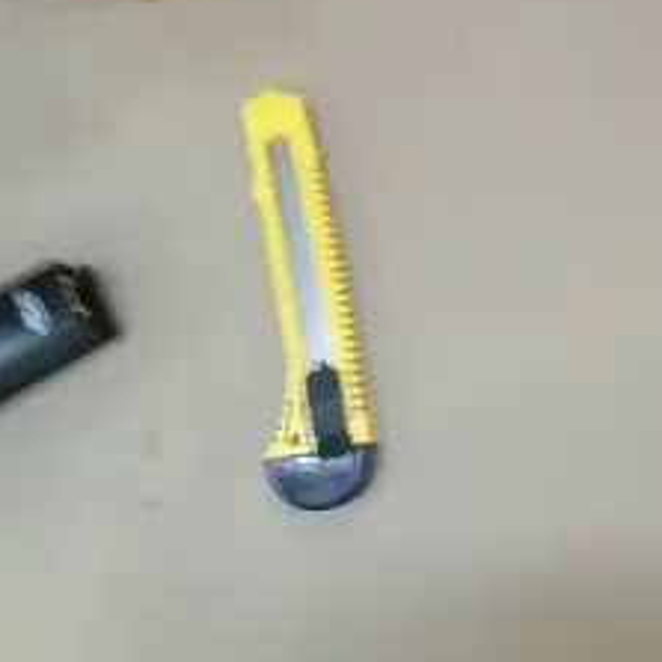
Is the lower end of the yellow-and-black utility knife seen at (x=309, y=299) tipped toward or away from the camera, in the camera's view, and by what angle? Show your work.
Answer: Ends: lower (x=338, y=507); upper (x=271, y=92)
Axis, upper to lower (right, down, forward): [0.15, 0.97, -0.17]
Result: toward the camera by 12°
